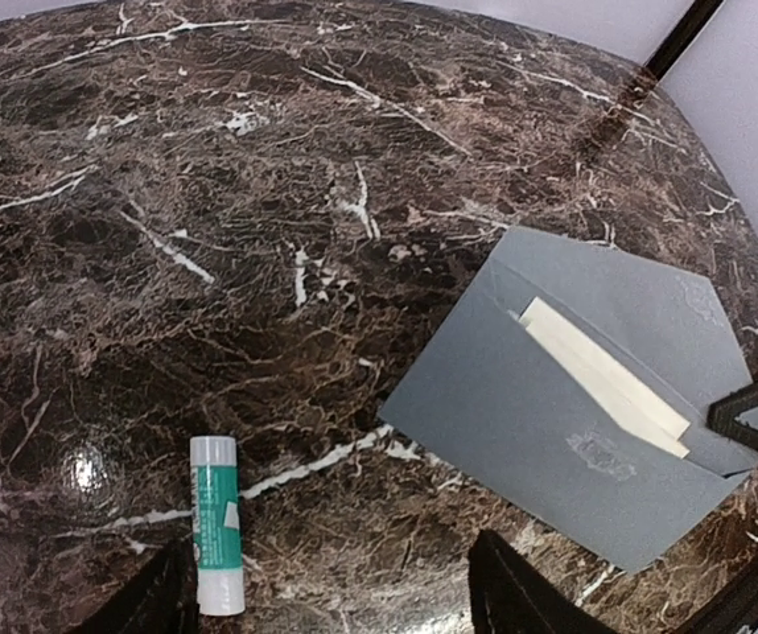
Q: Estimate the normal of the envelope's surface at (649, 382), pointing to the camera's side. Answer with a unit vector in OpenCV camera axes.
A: [-0.26, 0.21, -0.94]
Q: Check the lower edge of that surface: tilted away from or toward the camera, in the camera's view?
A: Away
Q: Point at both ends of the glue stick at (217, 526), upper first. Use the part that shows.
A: (211, 436) and (226, 615)
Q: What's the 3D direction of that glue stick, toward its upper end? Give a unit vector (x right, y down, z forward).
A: [-0.15, -0.91, 0.38]
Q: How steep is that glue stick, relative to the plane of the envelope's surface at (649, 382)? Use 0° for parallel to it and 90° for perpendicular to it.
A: 31°
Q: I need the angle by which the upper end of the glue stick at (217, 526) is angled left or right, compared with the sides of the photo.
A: 5° left
